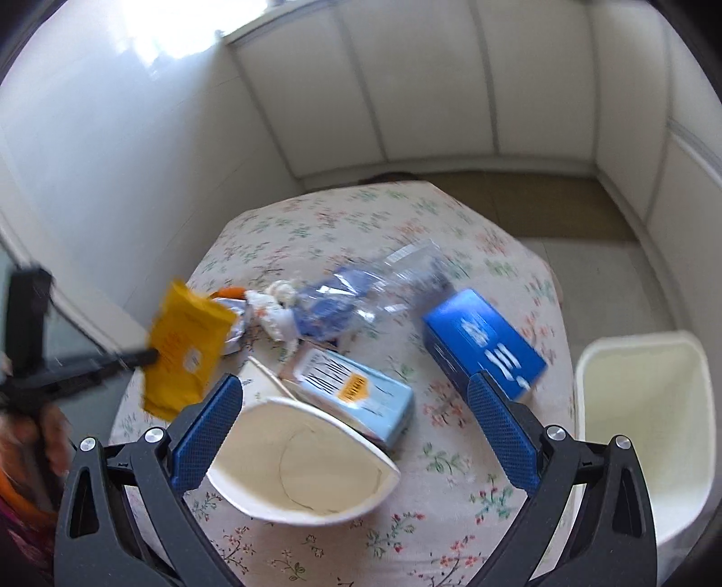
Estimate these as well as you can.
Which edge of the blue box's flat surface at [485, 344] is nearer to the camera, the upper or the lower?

Lower.

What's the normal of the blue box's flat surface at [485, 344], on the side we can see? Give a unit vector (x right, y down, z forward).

x=-0.29, y=-0.63, z=-0.72

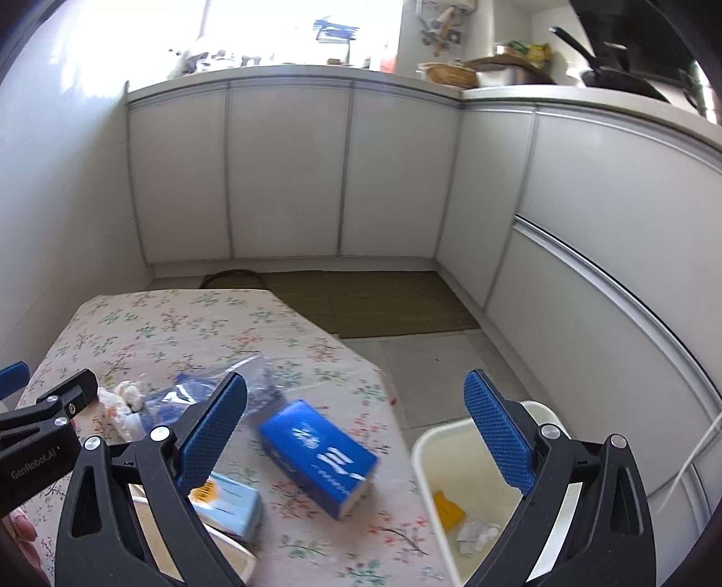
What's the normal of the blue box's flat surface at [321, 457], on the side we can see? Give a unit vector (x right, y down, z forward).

x=0.08, y=-0.84, z=-0.53

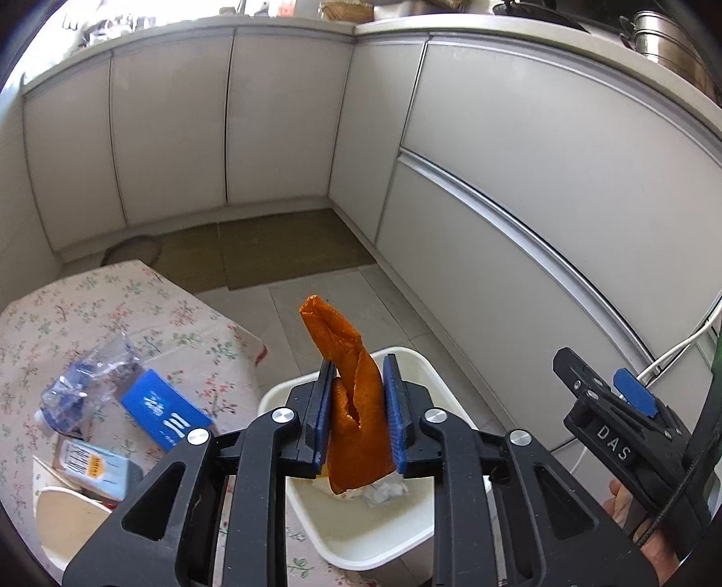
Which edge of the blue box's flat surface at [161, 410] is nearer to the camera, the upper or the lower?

Lower.

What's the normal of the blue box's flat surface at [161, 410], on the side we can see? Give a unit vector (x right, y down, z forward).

x=0.16, y=-0.72, z=-0.68

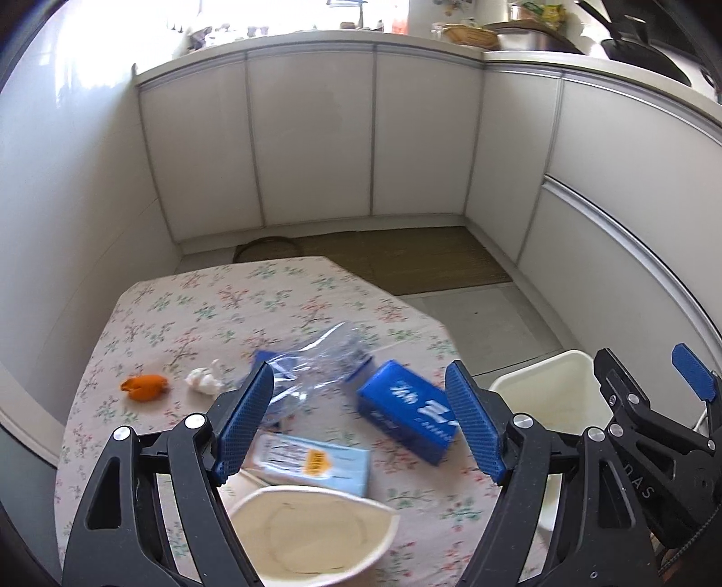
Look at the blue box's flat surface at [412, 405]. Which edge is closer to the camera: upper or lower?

Lower.

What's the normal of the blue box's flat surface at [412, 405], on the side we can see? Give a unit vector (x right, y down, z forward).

x=-0.01, y=-0.75, z=-0.66

